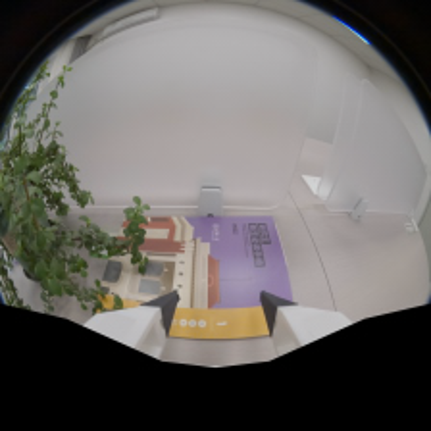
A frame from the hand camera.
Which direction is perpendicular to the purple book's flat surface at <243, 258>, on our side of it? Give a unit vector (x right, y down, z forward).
(0.02, -0.68, -0.73)

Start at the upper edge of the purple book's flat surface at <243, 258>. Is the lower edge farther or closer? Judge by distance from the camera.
Closer

